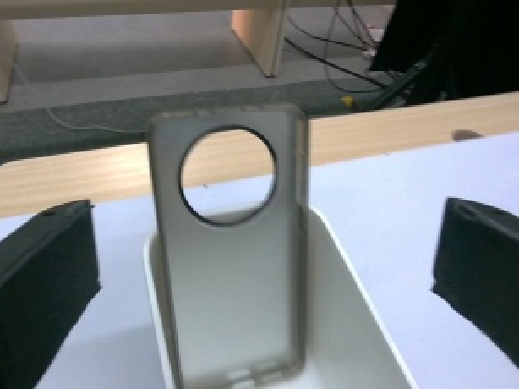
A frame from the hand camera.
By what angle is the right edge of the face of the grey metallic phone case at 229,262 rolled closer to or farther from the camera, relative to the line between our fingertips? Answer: 17 degrees farther
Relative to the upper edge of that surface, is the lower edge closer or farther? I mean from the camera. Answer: farther
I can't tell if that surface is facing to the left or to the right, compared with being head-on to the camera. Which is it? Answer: right
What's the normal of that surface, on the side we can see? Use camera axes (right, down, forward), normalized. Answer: [0.35, 0.28, -0.89]
